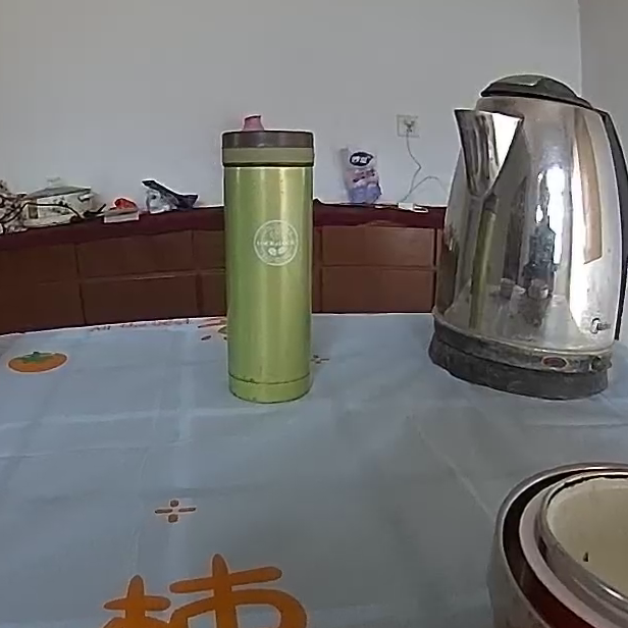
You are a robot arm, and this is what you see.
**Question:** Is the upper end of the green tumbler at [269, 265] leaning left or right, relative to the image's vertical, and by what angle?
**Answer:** 2° left.

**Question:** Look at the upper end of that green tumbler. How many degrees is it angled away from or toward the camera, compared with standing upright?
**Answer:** 2° away.

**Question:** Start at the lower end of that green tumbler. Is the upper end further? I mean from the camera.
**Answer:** No.

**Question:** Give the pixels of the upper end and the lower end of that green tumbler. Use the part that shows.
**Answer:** [265, 130] and [273, 402]

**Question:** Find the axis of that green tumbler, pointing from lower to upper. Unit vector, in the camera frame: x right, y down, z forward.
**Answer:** [0.00, -0.98, -0.21]

